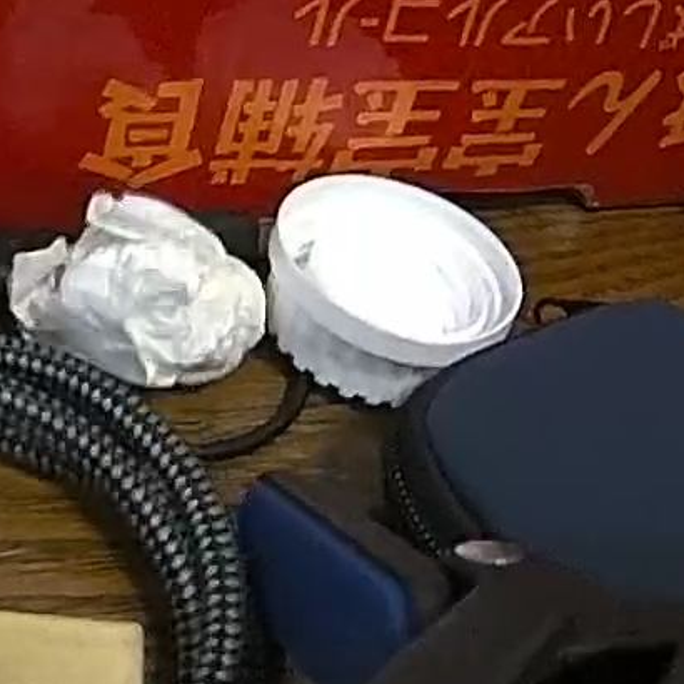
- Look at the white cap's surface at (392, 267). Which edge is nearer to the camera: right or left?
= Left.
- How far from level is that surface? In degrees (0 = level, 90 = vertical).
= 9°.
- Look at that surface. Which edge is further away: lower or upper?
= Upper.
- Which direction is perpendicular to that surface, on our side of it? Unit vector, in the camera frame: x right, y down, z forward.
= (0.37, -0.64, -0.67)
